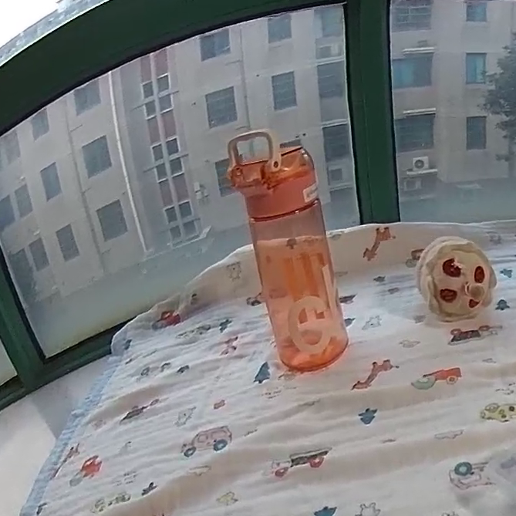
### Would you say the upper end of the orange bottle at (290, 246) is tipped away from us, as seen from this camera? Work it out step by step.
Ends: upper (265, 126); lower (322, 367)
Axis, lower to upper (right, down, forward): [-0.29, -0.91, -0.29]
Result: No

